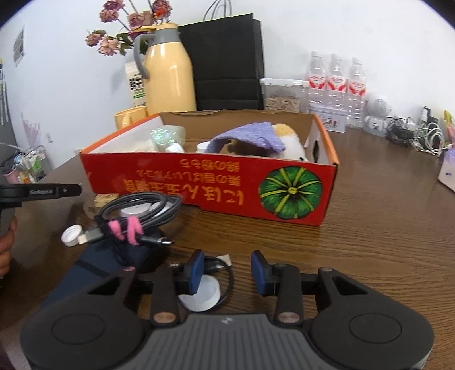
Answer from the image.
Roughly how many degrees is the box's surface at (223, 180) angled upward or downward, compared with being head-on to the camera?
Down by 33°.

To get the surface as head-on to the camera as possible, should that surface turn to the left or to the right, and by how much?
Turn it right by 20°.

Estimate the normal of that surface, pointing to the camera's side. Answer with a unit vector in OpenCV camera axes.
(-0.28, 0.54, -0.80)

